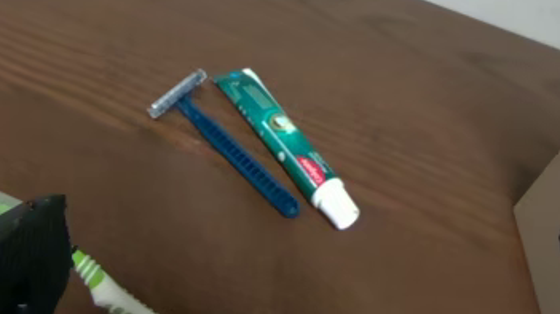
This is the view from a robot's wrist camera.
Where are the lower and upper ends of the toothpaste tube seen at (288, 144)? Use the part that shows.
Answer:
(351, 224) and (227, 68)
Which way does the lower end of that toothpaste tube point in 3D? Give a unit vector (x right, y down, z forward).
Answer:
[0.53, 0.68, -0.51]
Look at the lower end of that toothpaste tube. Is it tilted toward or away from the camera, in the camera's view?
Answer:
Toward the camera.
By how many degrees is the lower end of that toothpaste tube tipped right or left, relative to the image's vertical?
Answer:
38° right.
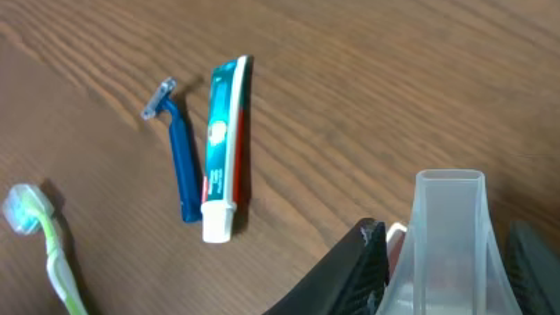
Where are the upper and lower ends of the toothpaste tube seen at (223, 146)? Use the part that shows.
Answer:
(230, 54) and (216, 242)
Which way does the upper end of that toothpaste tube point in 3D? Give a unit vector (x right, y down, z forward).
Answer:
[-0.02, -0.90, 0.43]
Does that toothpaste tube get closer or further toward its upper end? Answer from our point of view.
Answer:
Further.
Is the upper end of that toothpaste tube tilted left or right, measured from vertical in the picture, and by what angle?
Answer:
4° right.
